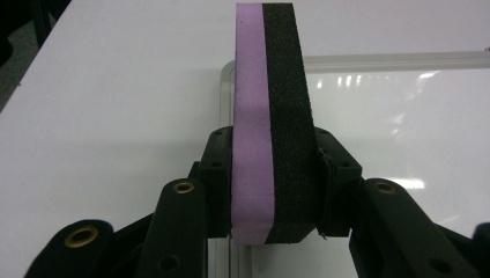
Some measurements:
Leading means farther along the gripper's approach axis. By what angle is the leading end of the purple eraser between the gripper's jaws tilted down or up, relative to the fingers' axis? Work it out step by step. Ends: upper (251,3); lower (254,243)
Axis, lower to upper (right, down, forward): x=0.00, y=-0.93, z=0.38
Fingers: x=0.00, y=-0.30, z=0.95
Result: Up by 50°.
